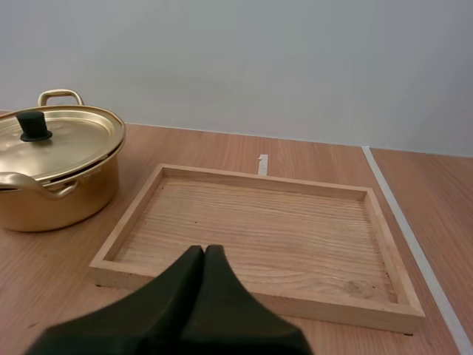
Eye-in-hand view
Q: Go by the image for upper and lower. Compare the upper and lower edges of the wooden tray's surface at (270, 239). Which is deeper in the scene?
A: Upper.
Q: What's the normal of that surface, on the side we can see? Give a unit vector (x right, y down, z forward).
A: [0.04, -0.81, -0.58]
